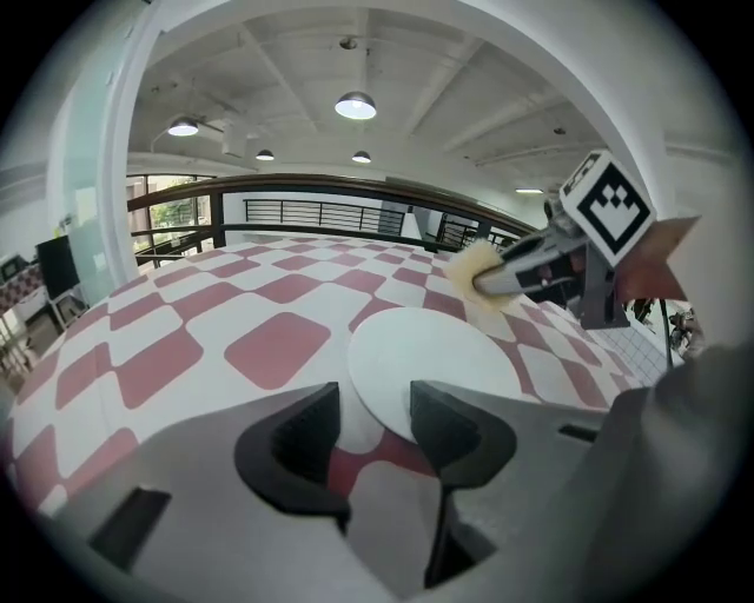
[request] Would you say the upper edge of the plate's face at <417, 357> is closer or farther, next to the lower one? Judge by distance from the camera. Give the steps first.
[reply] Normal (right, down, forward): x=0.15, y=-0.86, z=-0.49
Result: Farther
